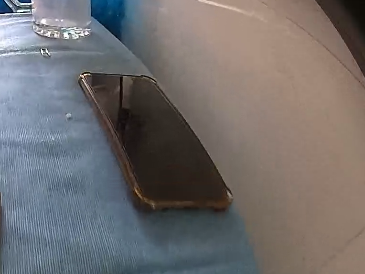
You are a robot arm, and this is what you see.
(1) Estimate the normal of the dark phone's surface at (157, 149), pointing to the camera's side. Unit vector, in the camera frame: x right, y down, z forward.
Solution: (0.34, -0.76, -0.55)
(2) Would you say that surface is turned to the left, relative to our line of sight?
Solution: no
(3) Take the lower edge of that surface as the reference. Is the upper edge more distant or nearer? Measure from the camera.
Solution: more distant
